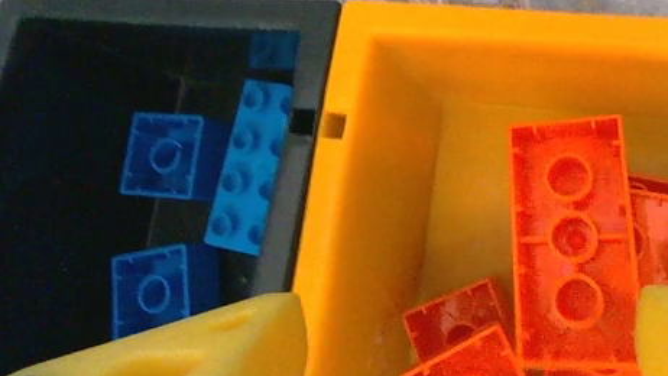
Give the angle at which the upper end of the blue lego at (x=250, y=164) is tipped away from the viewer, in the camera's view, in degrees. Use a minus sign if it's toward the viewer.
1
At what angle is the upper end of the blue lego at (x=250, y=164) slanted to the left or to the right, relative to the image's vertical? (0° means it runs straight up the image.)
12 degrees to the right
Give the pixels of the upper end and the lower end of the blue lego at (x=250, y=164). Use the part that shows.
(x=269, y=81) and (x=232, y=252)
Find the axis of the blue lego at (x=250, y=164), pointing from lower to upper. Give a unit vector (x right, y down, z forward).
[0.17, -0.99, 0.01]
